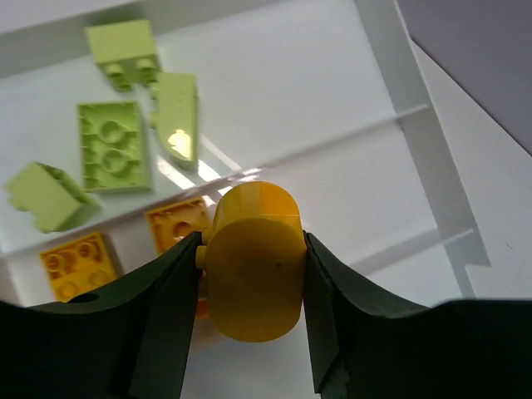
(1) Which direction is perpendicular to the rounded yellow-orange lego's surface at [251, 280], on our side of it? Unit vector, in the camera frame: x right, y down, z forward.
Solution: [0.03, 0.34, -0.94]
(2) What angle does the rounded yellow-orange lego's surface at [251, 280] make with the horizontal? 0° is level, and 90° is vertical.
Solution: 24°.
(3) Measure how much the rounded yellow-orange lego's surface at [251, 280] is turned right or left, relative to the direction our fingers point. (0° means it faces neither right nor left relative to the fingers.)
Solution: Right by 2°.
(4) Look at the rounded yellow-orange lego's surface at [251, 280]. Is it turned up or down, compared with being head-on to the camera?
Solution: Down.
